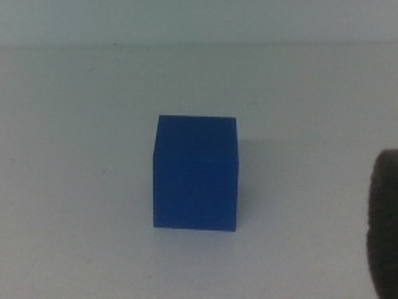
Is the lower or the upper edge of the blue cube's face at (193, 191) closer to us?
the upper edge
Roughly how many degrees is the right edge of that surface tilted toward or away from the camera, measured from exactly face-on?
2 degrees toward the camera
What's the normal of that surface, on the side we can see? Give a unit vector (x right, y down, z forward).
x=-0.01, y=0.60, z=-0.80
